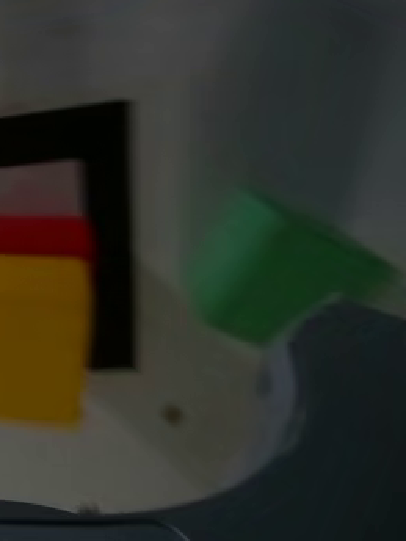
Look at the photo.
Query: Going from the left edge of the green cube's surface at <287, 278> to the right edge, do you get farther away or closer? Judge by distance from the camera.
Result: farther away
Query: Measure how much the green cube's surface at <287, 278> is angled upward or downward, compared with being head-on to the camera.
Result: down by 21 degrees
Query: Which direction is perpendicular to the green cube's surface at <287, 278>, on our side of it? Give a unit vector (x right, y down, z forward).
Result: x=0.18, y=0.33, z=-0.93
